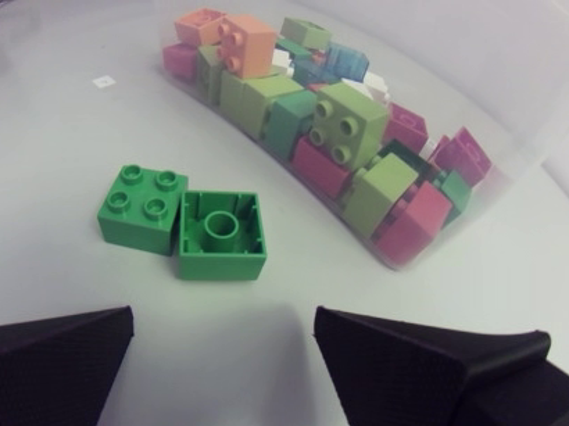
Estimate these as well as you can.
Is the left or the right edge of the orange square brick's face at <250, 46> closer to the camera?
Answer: the right edge
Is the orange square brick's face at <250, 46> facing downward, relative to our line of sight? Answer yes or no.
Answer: yes
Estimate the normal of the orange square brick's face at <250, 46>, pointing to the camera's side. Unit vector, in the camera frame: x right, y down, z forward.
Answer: x=-0.70, y=0.46, z=-0.54
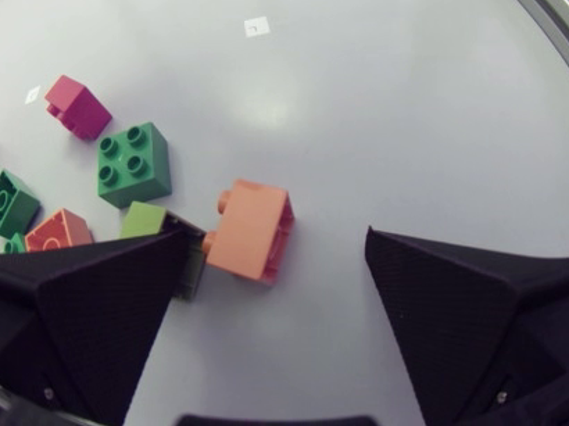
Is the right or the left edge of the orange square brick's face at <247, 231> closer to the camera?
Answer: the right edge
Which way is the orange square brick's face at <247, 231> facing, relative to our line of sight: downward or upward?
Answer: upward
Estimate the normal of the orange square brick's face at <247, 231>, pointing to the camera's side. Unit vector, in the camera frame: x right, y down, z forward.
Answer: x=-0.09, y=-0.30, z=-0.95
